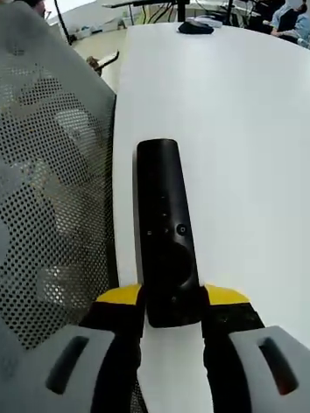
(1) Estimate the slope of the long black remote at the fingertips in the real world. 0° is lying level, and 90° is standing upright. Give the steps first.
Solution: Ends: upper column 158, row 139; lower column 176, row 326
Axis, lower to upper (right, down, forward): [-0.06, -0.93, 0.37]
Up: [-0.11, -0.36, -0.93]
Result: 0 degrees.
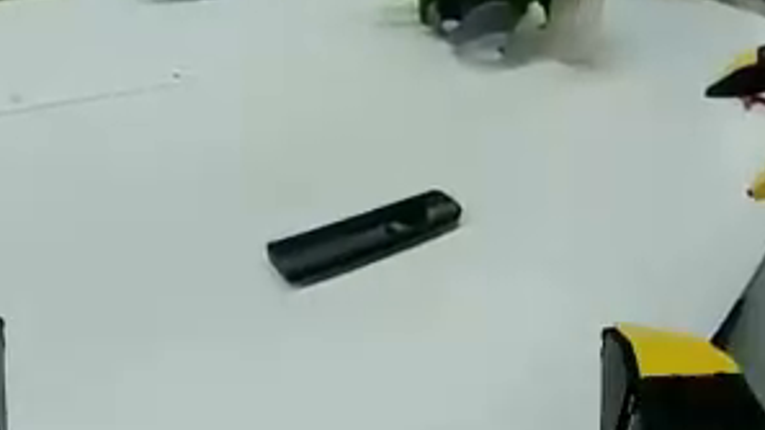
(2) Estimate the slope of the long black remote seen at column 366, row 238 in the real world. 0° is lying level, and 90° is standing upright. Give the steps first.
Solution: Ends: right column 458, row 203; left column 273, row 269
Axis, left to right (right, down, forward): [0.82, -0.28, 0.49]
Up: [0.09, -0.80, -0.60]
Result: 0 degrees.
